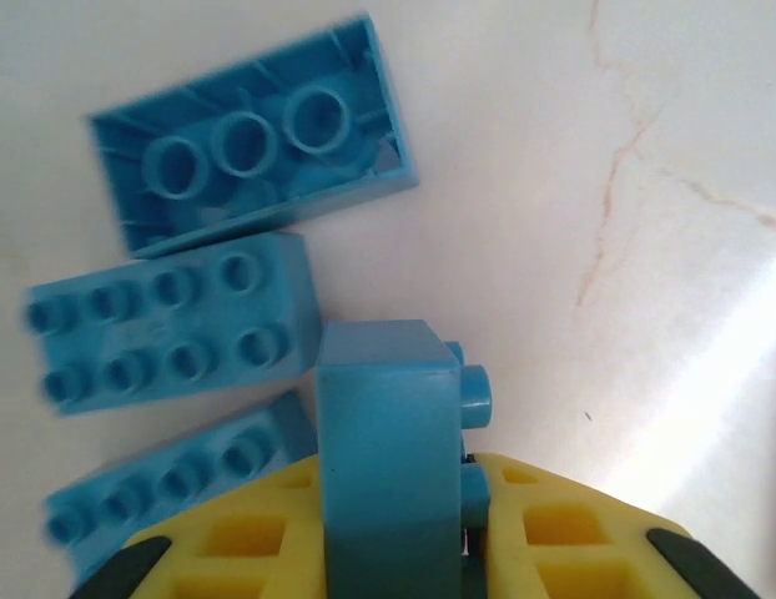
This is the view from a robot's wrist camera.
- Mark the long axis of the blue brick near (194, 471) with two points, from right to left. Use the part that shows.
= (308, 418) and (49, 540)
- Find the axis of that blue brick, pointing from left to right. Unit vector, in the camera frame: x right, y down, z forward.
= [0.88, -0.44, -0.17]
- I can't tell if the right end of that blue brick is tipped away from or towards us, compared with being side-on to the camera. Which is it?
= towards us
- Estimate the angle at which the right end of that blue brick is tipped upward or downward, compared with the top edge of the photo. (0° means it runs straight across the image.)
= upward by 25°
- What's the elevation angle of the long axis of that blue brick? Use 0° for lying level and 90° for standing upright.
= 1°
